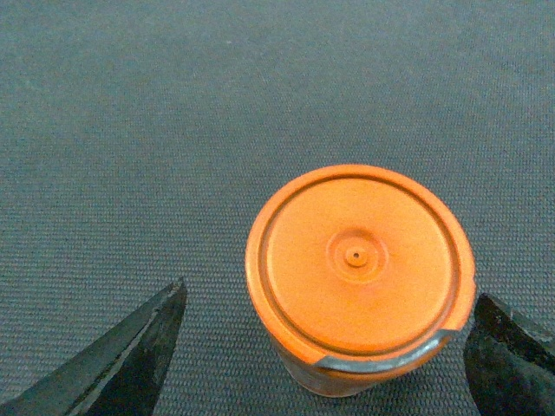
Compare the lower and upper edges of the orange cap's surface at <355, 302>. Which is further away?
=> Upper.
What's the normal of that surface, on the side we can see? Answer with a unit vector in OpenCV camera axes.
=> [-0.05, -0.47, -0.88]
